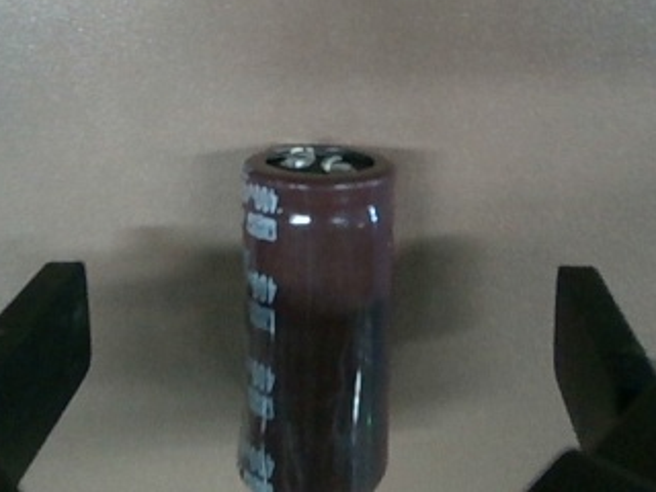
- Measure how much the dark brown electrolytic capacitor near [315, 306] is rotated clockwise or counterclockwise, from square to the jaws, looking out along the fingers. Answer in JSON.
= {"direction": "CW", "degrees": 3}
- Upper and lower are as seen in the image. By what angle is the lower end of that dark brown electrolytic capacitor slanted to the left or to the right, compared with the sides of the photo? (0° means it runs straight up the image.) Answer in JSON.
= {"direction": "left", "degrees": 1}
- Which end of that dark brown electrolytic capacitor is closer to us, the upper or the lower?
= the upper end
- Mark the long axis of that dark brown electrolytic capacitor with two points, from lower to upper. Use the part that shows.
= [311, 491] and [319, 145]
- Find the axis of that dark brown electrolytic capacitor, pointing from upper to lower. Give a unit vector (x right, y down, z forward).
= (-0.02, 0.95, 0.32)
